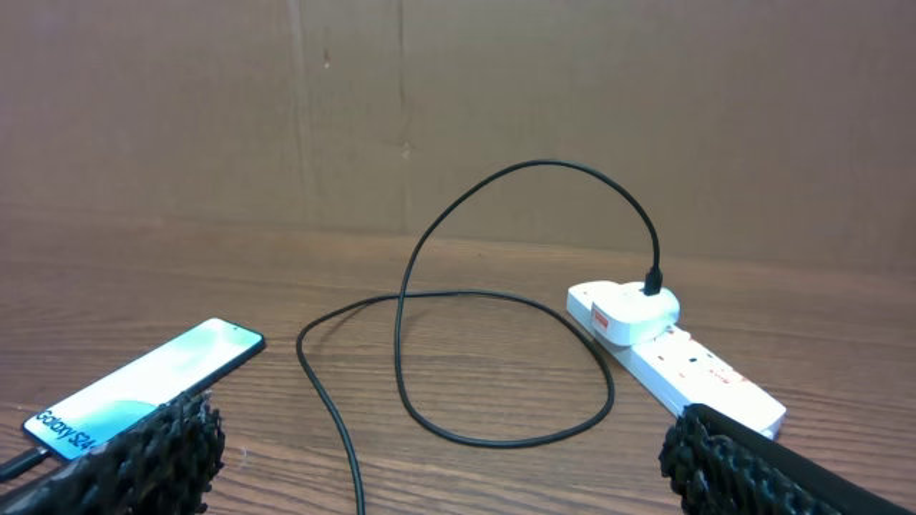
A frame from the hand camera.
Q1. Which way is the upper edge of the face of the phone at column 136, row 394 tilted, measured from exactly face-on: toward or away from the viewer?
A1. away

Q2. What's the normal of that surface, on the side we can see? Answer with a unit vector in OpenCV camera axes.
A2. x=0.00, y=-0.90, z=-0.44

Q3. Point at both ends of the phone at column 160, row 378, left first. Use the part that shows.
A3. column 34, row 446 and column 256, row 325

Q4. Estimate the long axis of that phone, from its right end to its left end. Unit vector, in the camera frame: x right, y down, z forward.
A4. x=-0.55, y=0.37, z=-0.75

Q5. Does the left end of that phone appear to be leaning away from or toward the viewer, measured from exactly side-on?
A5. toward

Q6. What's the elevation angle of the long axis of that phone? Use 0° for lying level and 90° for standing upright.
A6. 0 degrees

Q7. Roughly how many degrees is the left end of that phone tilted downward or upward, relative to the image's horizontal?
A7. 29 degrees down

